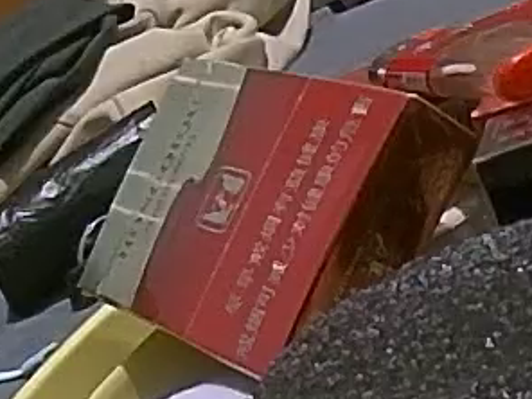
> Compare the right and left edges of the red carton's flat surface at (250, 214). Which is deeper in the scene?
left
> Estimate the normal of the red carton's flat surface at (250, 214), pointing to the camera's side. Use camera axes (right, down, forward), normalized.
[-0.72, -0.37, -0.59]
